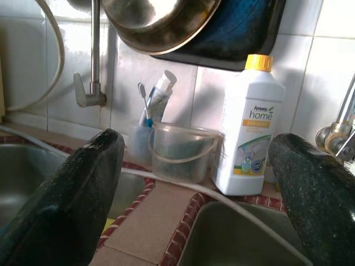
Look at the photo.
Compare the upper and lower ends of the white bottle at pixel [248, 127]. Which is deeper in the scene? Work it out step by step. Ends: upper [261, 55]; lower [234, 197]
Axis, lower to upper (right, down, forward): x=0.12, y=-0.97, z=-0.21
Result: the lower end
